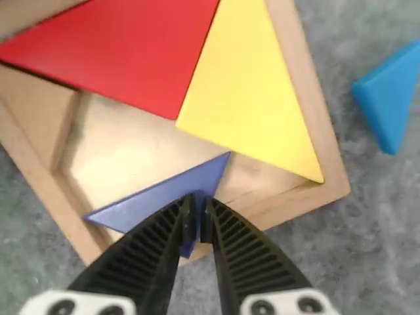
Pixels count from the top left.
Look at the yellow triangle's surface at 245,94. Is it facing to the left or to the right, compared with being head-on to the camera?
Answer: right
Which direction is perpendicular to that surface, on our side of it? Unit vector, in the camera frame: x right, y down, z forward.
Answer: (0.08, 0.25, -0.97)
